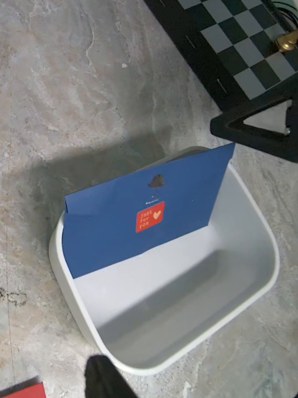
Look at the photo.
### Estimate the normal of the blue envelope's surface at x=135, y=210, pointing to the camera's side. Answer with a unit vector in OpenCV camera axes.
x=0.66, y=0.48, z=-0.58

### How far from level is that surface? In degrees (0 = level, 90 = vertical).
47°

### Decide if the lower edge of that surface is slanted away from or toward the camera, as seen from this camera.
away

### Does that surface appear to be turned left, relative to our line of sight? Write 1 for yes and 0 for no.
0

